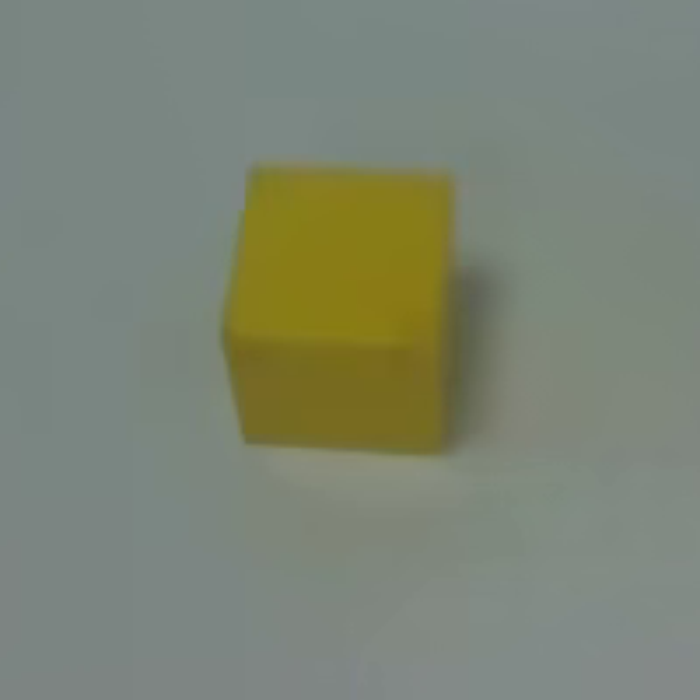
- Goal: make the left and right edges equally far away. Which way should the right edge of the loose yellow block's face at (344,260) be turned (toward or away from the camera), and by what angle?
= Turn it away from the camera by 3°
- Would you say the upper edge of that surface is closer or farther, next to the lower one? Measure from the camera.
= Farther
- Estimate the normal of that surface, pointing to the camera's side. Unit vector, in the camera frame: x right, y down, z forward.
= [-0.05, -0.52, -0.85]
